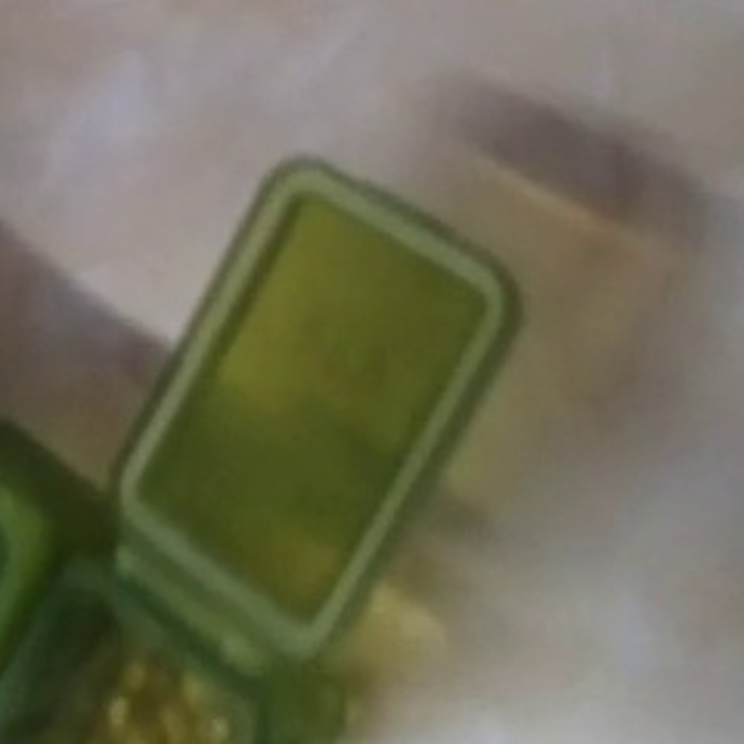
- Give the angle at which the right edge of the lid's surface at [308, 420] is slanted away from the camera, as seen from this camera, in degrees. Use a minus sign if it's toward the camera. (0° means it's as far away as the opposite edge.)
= -28
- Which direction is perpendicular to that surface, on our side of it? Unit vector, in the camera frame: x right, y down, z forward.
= [-0.44, -0.09, -0.89]
